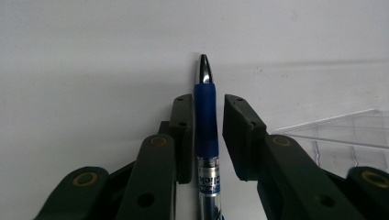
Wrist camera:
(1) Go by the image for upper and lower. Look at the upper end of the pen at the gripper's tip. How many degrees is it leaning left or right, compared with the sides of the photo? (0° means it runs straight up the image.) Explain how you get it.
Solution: Ends: upper <203, 54>; lower <210, 219>
Result: left by 2 degrees
